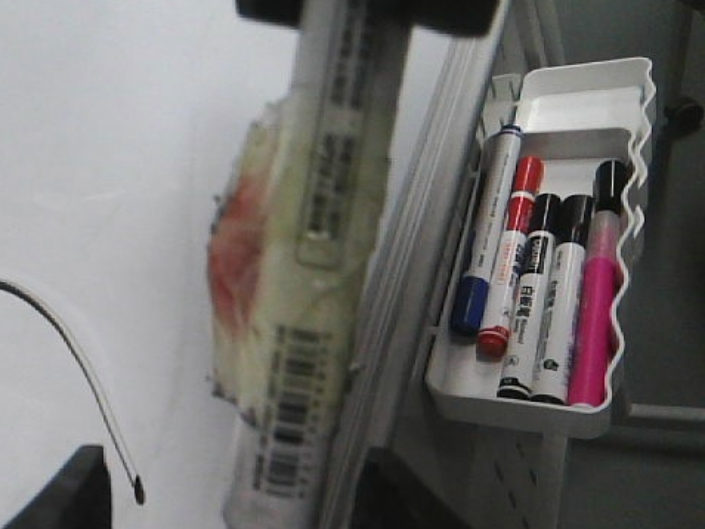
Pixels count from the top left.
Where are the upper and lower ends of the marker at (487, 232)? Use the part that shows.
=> (512, 124) and (463, 334)
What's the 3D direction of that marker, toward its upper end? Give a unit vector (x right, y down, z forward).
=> x=0.26, y=-0.79, z=0.56
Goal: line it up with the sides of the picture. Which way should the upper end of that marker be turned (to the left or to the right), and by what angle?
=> turn it 13° left
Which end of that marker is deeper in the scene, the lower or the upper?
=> upper
